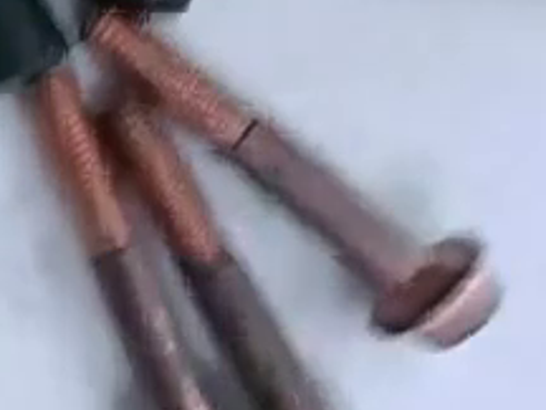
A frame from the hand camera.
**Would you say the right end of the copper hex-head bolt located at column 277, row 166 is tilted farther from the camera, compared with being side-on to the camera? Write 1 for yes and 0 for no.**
1

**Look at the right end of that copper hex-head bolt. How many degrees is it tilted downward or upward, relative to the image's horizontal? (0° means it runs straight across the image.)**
down by 39°

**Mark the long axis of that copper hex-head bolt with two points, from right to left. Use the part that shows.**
column 476, row 330 and column 94, row 15

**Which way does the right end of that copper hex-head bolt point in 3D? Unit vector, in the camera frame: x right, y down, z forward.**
x=0.73, y=0.65, z=0.22

